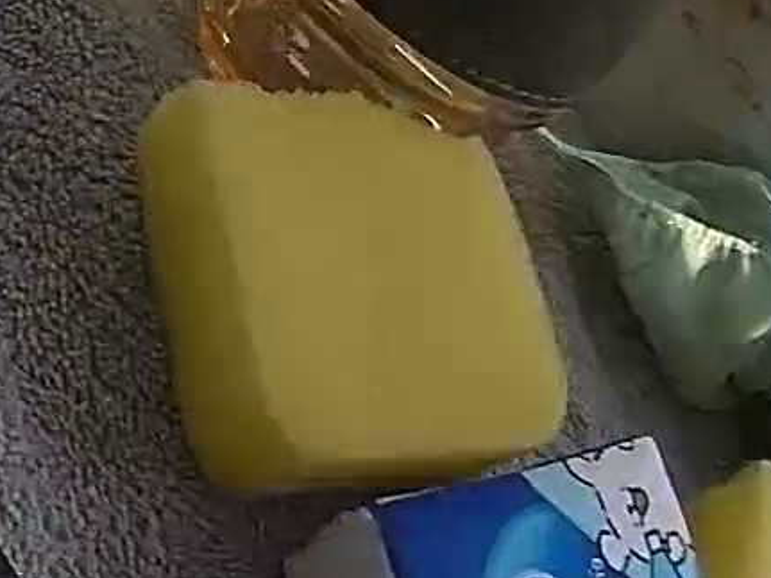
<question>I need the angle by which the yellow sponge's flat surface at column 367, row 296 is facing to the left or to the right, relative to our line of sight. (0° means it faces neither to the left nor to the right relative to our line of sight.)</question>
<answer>right by 40 deg</answer>
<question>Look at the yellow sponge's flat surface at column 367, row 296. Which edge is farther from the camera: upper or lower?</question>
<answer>upper</answer>
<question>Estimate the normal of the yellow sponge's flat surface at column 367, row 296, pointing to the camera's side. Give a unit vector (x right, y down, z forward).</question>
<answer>x=0.60, y=-0.41, z=-0.69</answer>
